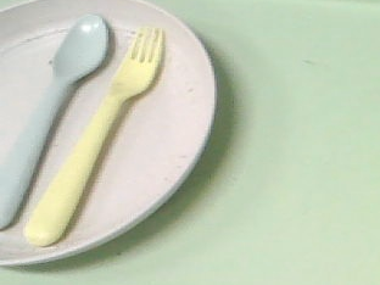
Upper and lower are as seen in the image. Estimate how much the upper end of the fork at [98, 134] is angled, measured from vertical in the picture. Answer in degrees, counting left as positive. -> -31
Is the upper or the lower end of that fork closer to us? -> Lower
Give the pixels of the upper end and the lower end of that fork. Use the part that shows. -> [159, 28] and [32, 244]
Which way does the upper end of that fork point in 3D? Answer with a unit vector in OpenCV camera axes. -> (0.39, -0.80, 0.45)
